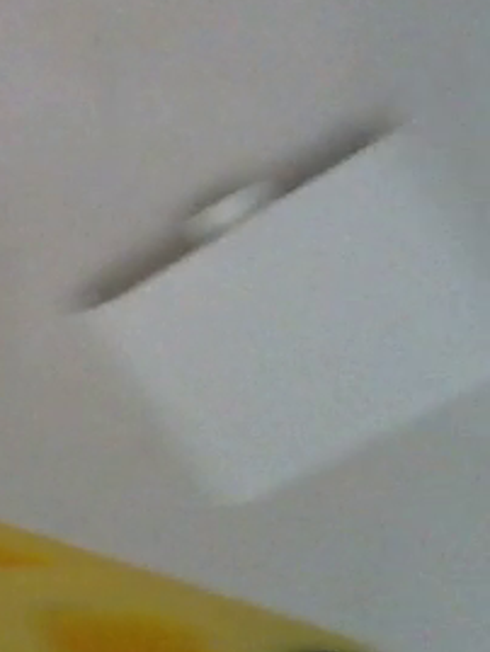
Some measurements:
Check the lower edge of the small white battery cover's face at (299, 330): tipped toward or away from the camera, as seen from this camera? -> Away from the camera
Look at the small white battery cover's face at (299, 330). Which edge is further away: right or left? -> The right edge
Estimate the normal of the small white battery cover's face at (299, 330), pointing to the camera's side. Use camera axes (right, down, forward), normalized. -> x=0.33, y=0.27, z=-0.90
